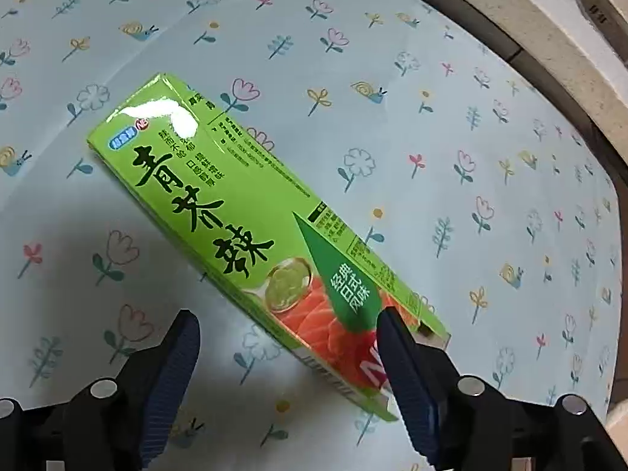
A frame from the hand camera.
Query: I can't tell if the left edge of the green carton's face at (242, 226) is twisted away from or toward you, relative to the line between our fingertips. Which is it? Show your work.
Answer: Normal (right, down, forward): [0.26, -0.19, -0.95]
Line between the fingertips: [1.00, 0.00, 0.09]
Result: toward me
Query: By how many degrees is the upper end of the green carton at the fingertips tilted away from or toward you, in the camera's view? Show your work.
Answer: Ends: upper (132, 93); lower (415, 399)
Axis, lower to upper (right, down, forward): [-0.68, -0.73, -0.05]
Result: 0 deg
